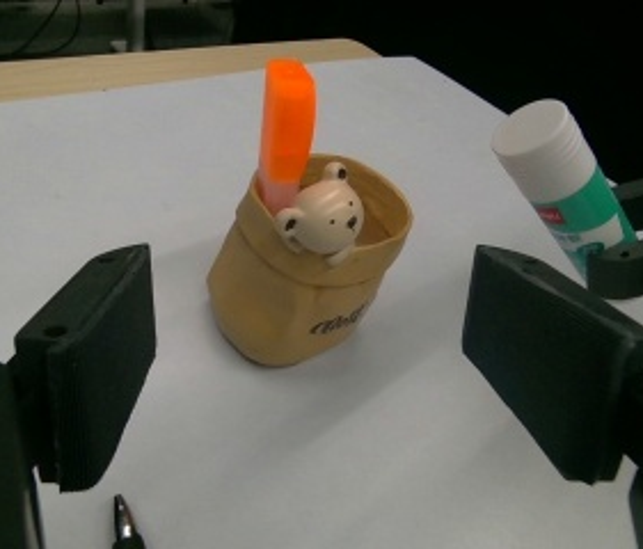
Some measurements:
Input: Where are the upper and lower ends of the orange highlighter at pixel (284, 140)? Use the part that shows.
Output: (295, 60) and (274, 214)
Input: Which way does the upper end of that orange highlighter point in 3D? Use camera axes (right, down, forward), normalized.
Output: (0.17, -0.74, -0.65)
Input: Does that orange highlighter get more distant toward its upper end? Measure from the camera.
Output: No.
